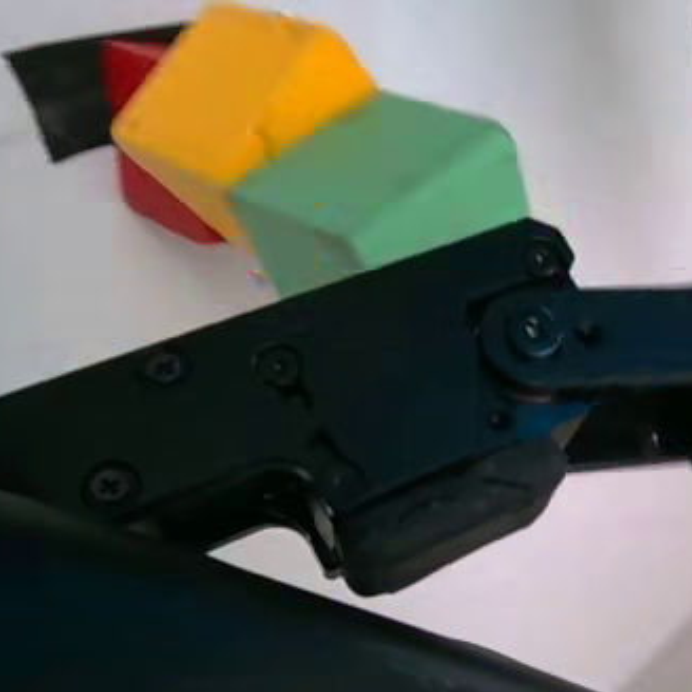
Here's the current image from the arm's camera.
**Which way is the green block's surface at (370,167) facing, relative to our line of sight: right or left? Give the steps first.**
Normal (right, down, forward): (-0.40, -0.71, -0.58)
Result: left

